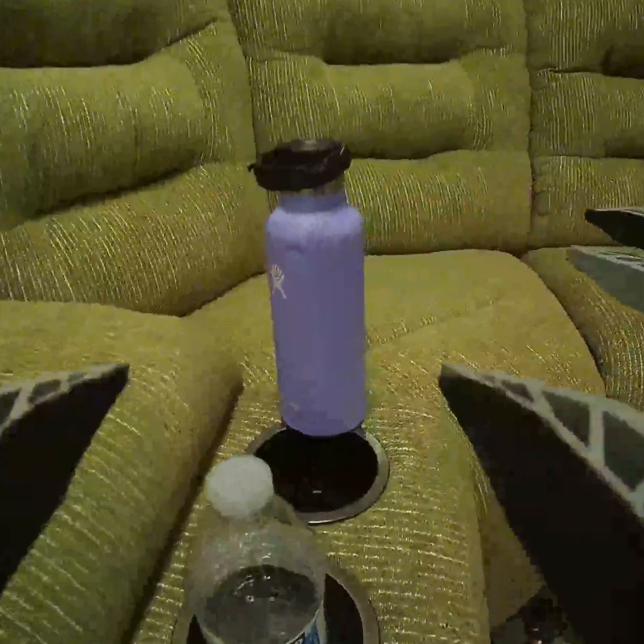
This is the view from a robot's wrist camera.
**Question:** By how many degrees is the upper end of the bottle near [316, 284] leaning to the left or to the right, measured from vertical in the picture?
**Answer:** Left by 4 degrees

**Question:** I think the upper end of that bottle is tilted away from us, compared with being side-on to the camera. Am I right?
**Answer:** No

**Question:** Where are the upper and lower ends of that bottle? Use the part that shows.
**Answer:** [307, 139] and [326, 436]

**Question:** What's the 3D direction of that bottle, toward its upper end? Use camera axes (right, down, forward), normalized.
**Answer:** x=-0.05, y=-0.89, z=-0.45

